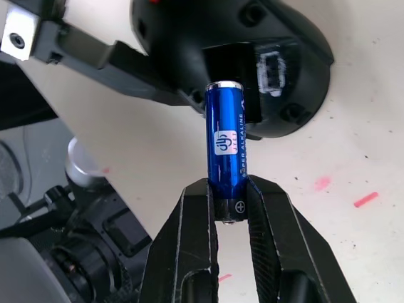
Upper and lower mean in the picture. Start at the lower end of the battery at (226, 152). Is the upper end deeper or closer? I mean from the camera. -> deeper
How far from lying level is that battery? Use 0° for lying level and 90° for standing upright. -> 25°
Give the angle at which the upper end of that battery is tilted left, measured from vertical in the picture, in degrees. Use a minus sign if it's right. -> 4
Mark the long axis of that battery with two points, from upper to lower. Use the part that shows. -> (221, 81) and (231, 222)
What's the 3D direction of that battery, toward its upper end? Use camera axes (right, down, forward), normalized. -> [-0.05, -0.97, 0.23]
